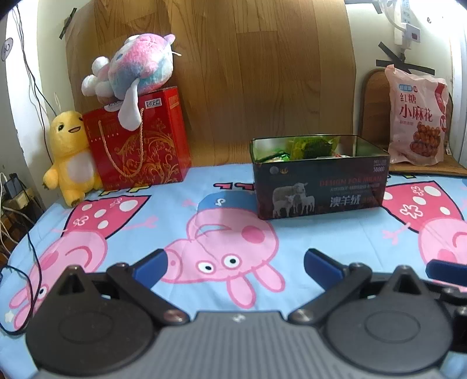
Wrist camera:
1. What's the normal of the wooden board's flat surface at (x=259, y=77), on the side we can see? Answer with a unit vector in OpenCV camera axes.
[-0.10, 0.54, -0.84]
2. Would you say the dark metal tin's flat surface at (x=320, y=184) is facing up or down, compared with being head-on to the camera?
Down.
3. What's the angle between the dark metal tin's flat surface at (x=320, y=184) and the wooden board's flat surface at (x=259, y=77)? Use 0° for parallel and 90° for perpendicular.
7 degrees.
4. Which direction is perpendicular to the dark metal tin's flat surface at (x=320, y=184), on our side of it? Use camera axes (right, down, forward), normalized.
[-0.03, 0.46, -0.89]
